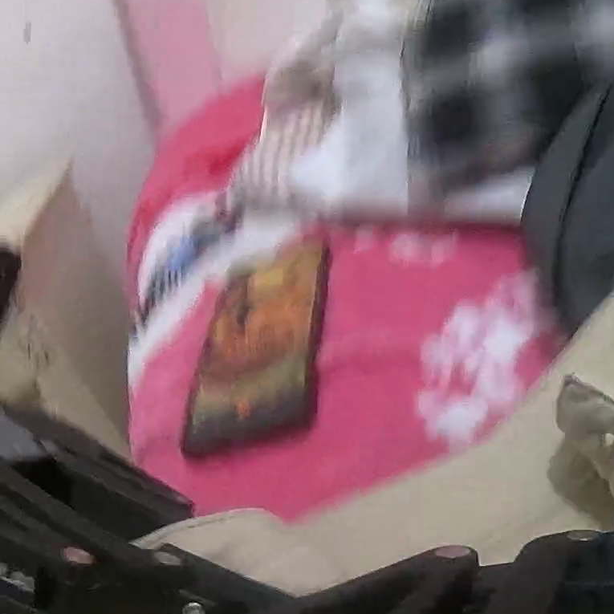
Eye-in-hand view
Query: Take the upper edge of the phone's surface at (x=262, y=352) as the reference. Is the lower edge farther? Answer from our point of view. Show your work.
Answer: Normal (right, down, forward): [-0.39, -0.77, -0.51]
Result: No.
